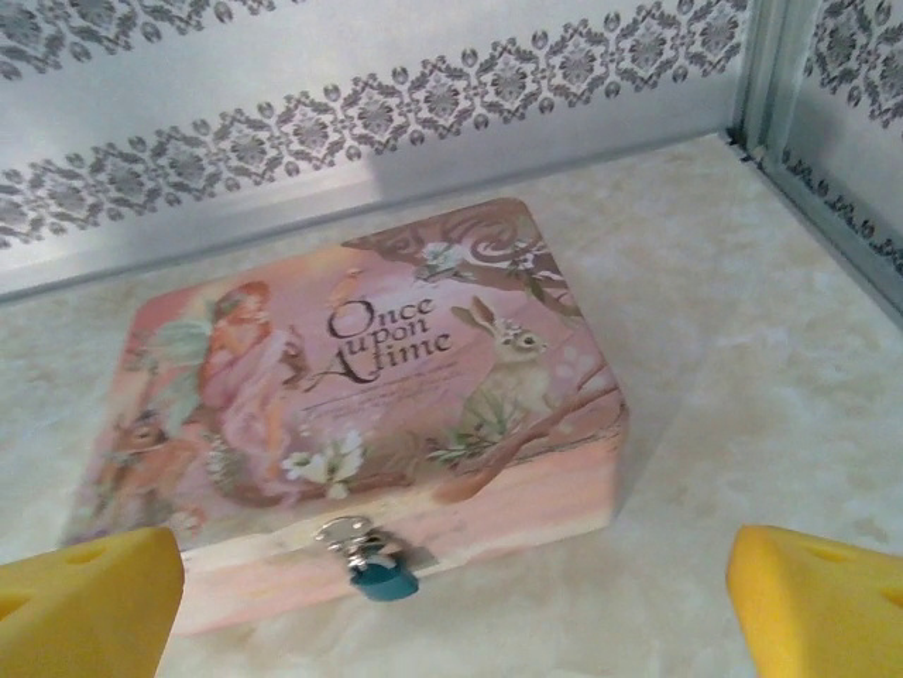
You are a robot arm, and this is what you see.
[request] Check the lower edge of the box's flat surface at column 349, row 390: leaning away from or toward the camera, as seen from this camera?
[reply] toward
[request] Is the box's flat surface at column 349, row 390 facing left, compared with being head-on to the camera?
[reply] yes
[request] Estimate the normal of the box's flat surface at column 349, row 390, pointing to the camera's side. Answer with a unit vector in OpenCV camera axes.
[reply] [-0.21, -0.67, -0.71]
